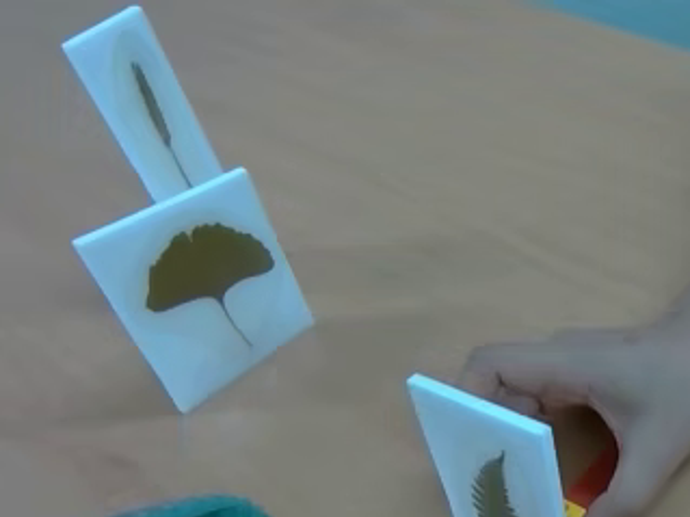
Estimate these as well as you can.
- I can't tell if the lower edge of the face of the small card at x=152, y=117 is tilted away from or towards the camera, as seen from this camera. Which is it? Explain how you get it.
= Normal (right, down, forward): x=0.83, y=0.18, z=-0.54
Result: away
